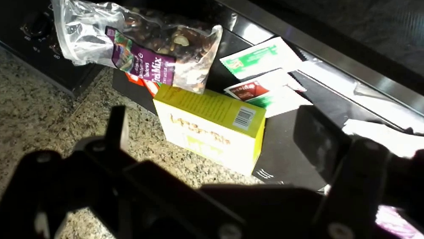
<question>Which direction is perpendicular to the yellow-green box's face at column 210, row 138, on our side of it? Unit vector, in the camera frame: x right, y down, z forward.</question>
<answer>x=-0.42, y=0.78, z=-0.46</answer>
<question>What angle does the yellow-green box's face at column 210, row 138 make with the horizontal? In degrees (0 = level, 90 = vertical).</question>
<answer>2 degrees.</answer>
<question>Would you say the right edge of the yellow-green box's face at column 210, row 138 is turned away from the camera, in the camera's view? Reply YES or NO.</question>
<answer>NO</answer>
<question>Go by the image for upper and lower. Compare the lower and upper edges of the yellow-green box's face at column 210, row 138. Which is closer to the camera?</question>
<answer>The upper edge.</answer>
